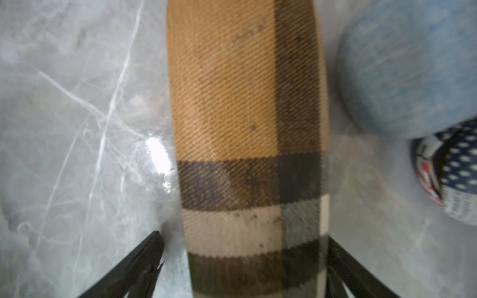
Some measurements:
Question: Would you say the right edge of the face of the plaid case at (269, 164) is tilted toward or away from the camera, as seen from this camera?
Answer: away from the camera

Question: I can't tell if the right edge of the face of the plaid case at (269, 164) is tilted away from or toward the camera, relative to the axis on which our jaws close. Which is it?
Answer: away from the camera

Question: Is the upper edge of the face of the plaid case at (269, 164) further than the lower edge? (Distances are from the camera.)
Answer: no

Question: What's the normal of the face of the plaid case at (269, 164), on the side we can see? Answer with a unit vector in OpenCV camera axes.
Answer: x=0.18, y=0.08, z=-0.98

